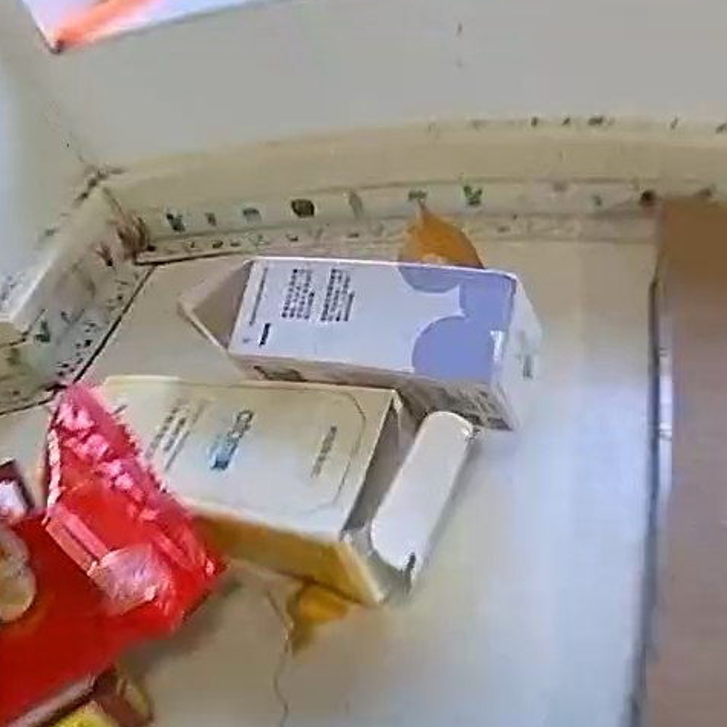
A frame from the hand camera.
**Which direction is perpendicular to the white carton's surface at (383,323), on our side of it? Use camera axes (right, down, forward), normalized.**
x=-0.36, y=-0.41, z=-0.84

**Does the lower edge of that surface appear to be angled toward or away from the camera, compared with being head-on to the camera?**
Toward.

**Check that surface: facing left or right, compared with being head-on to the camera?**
Left.

